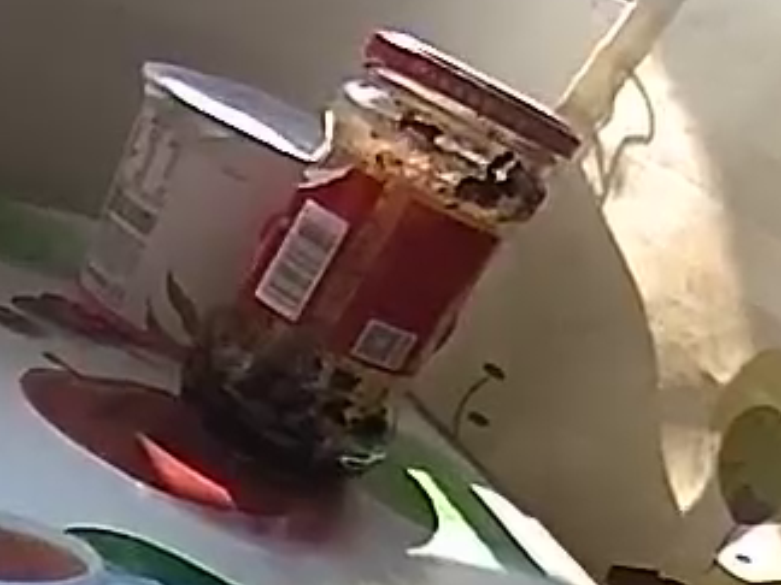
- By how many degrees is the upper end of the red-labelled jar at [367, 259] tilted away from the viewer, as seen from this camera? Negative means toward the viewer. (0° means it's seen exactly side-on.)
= -10
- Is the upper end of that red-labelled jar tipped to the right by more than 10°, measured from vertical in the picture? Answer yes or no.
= Yes
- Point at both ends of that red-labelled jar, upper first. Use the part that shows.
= [477, 69] and [260, 454]
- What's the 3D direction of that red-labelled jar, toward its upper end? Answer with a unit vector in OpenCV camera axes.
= (0.46, -0.87, -0.19)
